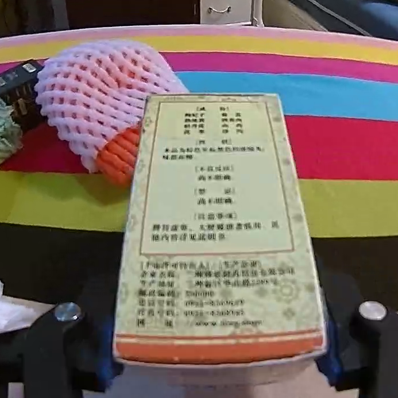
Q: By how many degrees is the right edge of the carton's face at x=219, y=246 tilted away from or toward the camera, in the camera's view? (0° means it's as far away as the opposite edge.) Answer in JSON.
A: {"direction": "none", "degrees": 0}
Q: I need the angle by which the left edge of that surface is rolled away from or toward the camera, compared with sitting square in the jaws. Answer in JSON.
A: {"direction": "none", "degrees": 0}
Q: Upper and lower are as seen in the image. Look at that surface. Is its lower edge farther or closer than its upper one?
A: closer
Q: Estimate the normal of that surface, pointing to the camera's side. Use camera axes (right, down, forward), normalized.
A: x=-0.04, y=-0.63, z=-0.78
